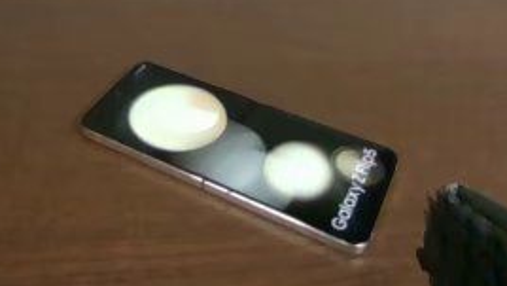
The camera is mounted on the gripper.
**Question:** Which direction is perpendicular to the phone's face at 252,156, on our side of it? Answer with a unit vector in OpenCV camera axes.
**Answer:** x=0.04, y=-0.71, z=-0.70

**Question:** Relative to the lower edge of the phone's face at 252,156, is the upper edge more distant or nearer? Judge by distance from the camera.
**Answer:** more distant

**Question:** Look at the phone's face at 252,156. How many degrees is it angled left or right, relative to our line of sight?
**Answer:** right by 4 degrees

